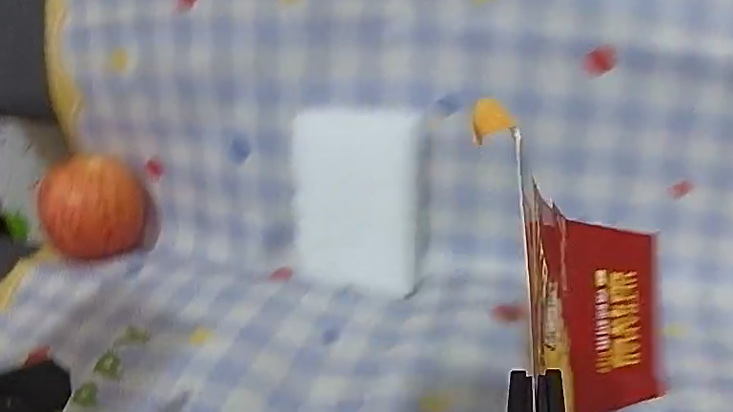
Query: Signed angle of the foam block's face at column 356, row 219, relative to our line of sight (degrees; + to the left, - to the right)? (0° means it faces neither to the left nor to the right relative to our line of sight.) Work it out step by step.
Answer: Normal (right, down, forward): [-0.32, 0.31, -0.90]
Result: 21
